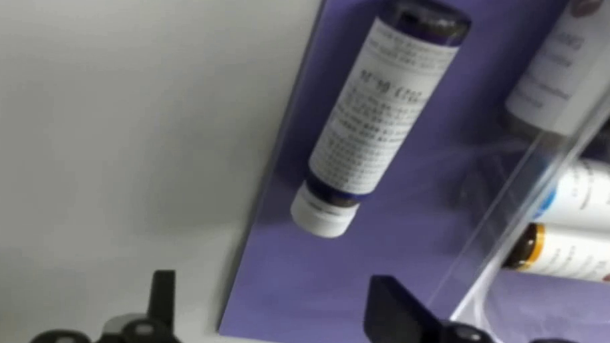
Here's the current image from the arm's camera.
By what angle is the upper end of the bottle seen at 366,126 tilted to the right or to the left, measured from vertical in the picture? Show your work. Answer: Ends: upper 434,0; lower 308,231
Result: right by 29°
